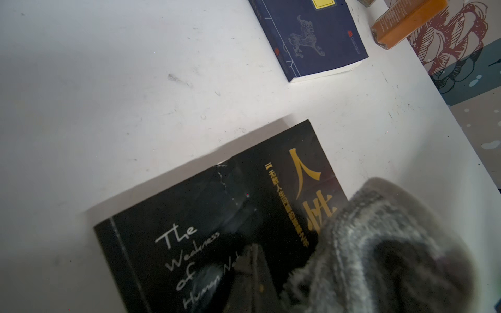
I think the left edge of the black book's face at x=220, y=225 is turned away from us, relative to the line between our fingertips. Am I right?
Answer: No
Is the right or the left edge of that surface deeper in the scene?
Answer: Right
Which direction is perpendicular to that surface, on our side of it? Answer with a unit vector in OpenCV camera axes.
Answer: x=0.38, y=-0.26, z=-0.89
